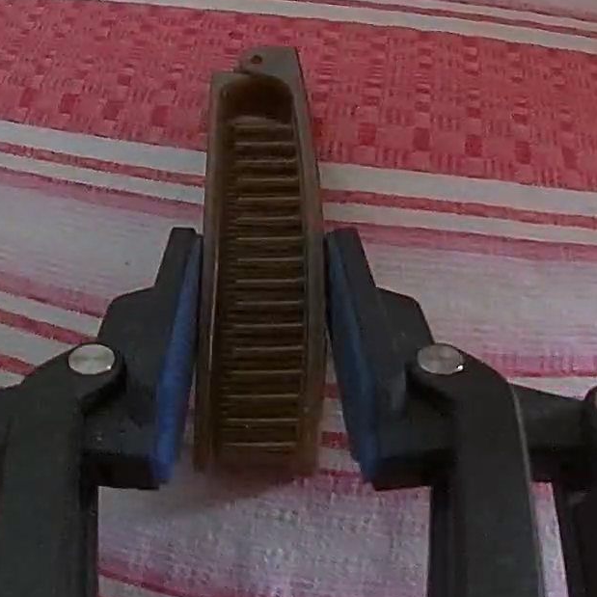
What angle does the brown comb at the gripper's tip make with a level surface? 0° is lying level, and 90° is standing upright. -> 2 degrees
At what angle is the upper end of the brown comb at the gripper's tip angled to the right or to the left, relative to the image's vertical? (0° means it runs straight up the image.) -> To the left by 1 degree
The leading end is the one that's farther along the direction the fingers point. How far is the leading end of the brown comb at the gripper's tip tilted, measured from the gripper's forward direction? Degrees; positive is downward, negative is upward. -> -37
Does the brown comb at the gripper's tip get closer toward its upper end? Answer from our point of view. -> No
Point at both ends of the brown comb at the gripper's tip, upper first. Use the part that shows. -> (257, 46) and (268, 479)
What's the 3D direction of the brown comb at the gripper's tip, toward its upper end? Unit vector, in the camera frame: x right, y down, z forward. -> (-0.05, -0.95, 0.31)
